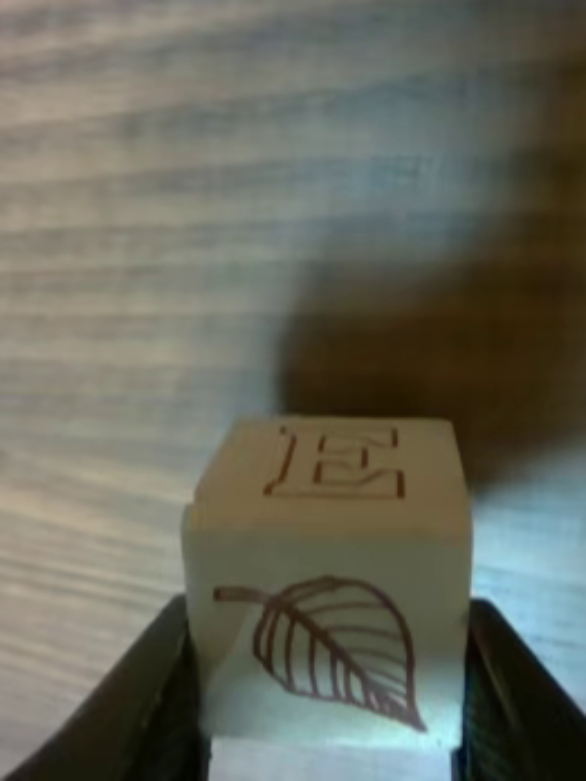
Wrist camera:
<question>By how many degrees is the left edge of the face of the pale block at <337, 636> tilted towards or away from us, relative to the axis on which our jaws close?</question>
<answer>1° away from us</answer>
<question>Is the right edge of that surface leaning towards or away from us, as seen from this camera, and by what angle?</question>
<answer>1° towards us</answer>
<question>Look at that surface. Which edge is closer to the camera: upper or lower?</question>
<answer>the upper edge</answer>
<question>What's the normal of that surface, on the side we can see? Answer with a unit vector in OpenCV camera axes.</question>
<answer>(-0.08, 0.25, -0.96)</answer>
